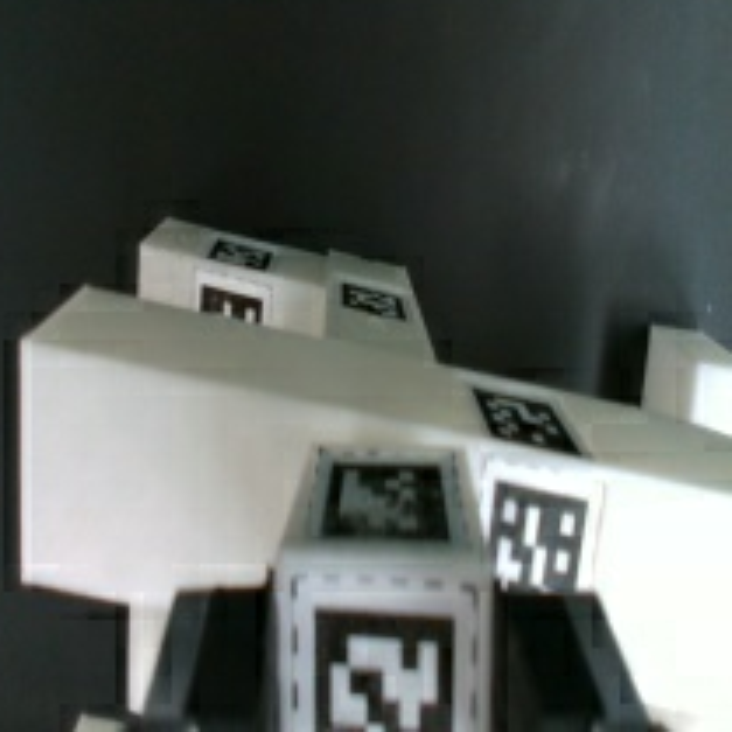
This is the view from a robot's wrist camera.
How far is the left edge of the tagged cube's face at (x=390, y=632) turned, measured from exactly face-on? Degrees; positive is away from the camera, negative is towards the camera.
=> -3
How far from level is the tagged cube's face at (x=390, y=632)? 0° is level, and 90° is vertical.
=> 4°
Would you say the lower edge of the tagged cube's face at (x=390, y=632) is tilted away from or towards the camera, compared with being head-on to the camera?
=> Away from the camera
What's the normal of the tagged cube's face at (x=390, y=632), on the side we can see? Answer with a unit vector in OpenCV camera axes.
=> x=0.01, y=0.23, z=-0.97
